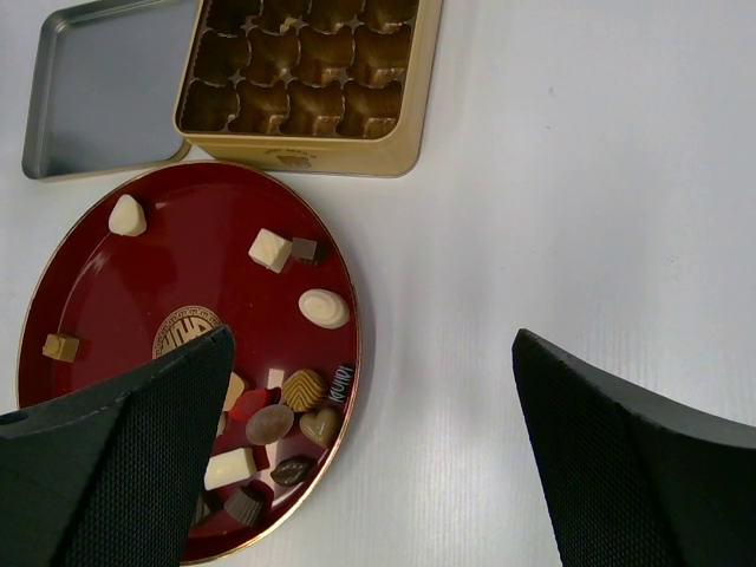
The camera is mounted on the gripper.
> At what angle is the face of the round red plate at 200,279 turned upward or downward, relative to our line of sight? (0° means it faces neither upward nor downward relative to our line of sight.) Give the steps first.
Normal (right, down, forward): [-0.26, -0.18, -0.95]
Result: Up by 13°
